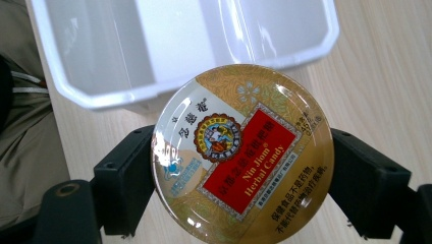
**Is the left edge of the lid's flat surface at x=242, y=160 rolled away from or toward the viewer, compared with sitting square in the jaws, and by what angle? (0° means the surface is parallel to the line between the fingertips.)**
1 degree toward the viewer

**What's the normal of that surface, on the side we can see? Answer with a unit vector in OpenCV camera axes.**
(0.03, -0.05, -1.00)

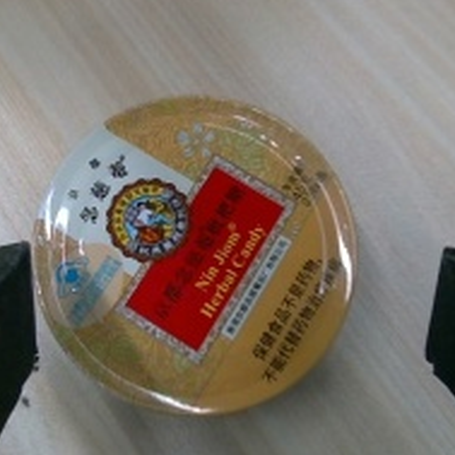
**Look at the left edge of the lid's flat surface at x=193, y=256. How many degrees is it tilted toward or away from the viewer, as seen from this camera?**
2 degrees toward the viewer

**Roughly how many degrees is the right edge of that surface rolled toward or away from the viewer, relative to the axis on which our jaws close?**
0 degrees

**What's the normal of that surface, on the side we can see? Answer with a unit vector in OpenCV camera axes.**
(0.09, -0.21, -0.97)

